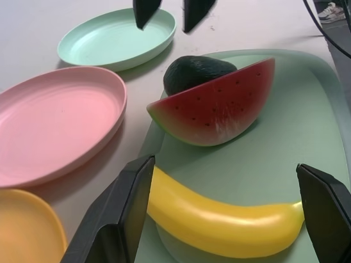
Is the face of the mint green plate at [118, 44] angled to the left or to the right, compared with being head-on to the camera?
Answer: left
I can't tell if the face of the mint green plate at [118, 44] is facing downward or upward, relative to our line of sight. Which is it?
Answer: up
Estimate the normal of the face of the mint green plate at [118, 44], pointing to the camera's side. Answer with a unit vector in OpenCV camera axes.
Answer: [-0.22, -0.68, -0.70]
